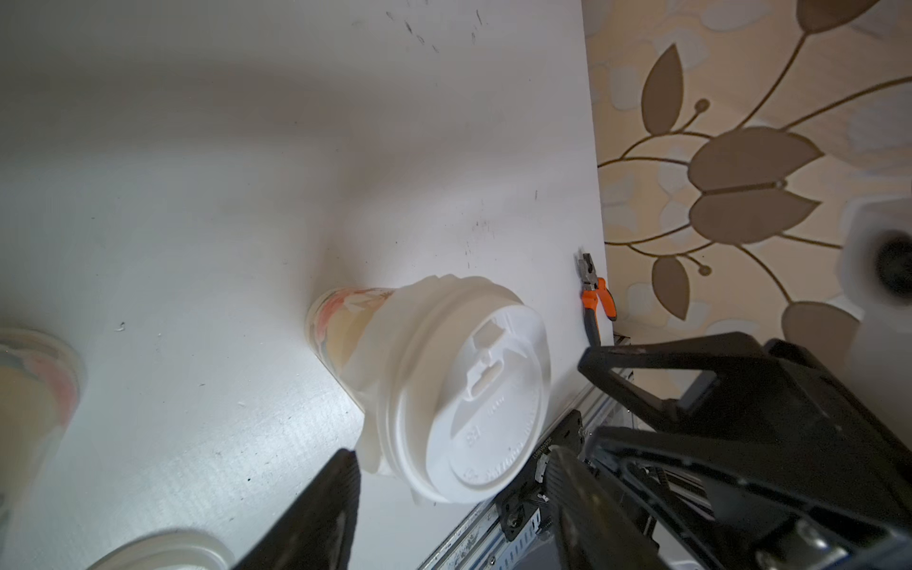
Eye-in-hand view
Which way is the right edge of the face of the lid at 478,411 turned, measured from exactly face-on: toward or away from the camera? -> away from the camera
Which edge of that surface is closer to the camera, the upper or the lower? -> the upper edge
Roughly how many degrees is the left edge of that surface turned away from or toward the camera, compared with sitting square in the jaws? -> 40 degrees toward the camera
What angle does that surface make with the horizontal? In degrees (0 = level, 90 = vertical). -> 4 degrees
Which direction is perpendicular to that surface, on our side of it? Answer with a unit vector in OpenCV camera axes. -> (0.65, 0.13, -0.75)
